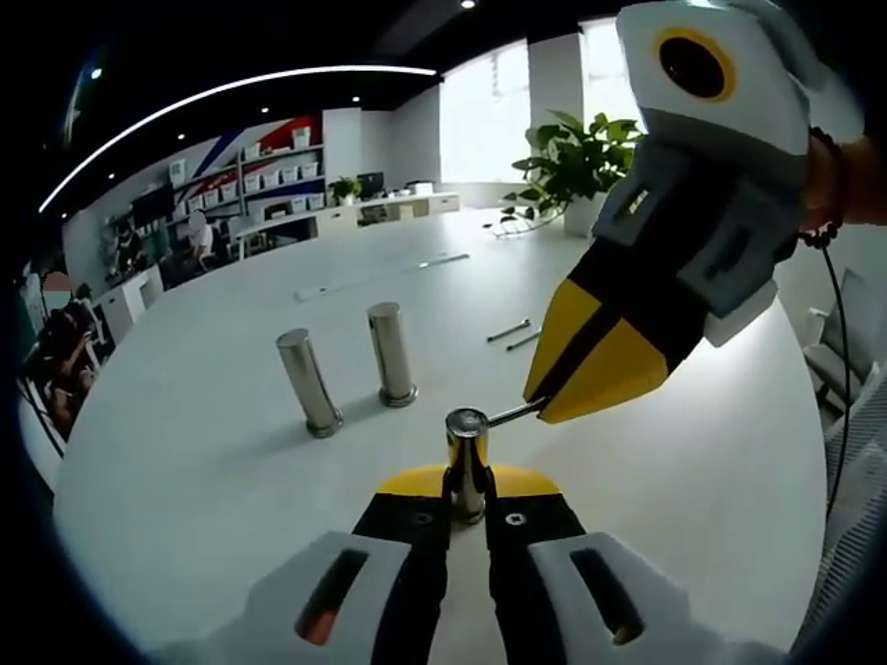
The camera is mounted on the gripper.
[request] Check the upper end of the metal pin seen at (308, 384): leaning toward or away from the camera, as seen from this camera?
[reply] toward the camera
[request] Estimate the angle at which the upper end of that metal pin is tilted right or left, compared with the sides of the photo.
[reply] left by 21°
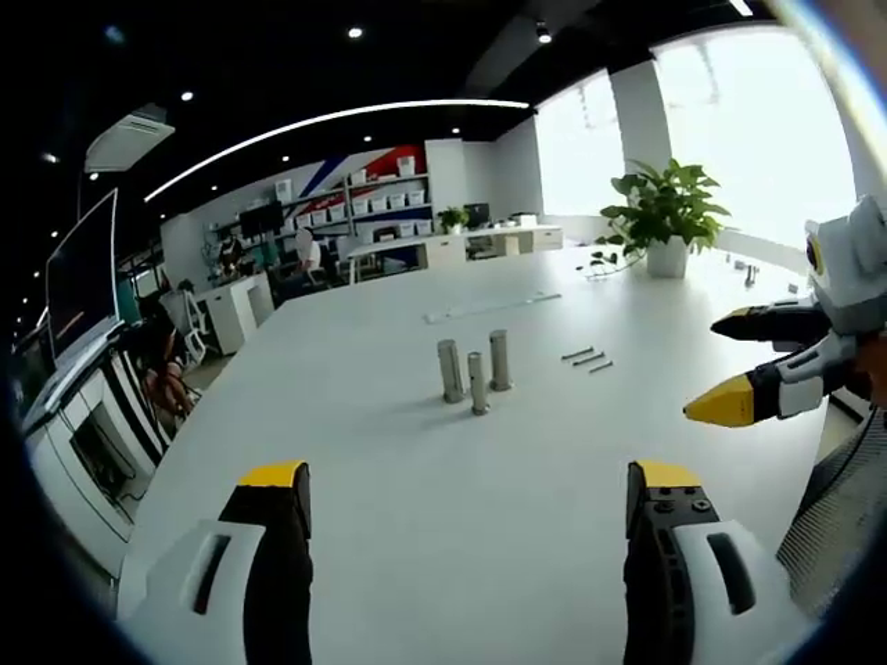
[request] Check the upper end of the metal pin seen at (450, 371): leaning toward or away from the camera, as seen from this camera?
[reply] toward the camera
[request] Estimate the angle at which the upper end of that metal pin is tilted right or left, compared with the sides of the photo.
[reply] left by 9°
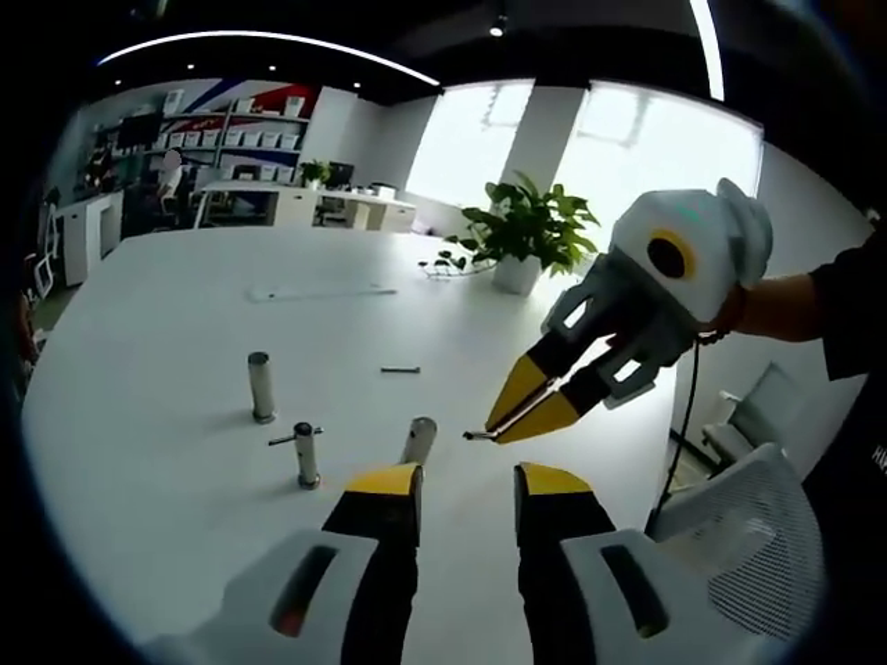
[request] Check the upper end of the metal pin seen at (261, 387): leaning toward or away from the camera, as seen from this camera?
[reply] toward the camera
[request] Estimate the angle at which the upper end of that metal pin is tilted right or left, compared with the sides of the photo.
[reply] left by 6°
